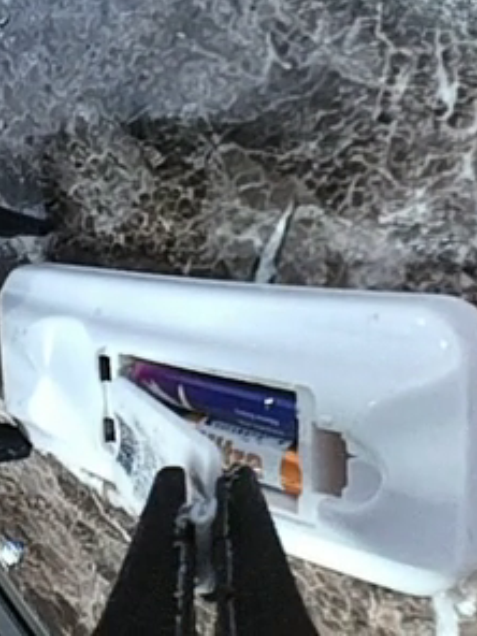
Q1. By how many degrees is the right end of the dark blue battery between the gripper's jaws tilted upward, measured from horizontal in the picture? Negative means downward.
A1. -15

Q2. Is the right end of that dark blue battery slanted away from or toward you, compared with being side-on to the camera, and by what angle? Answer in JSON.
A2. {"direction": "toward", "degrees": 43}

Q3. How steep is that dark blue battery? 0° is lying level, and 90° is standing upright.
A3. 1 degree

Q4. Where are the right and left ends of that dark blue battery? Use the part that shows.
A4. (302,418) and (124,371)

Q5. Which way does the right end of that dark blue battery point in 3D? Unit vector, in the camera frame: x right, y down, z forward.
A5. [0.74, 0.11, -0.67]

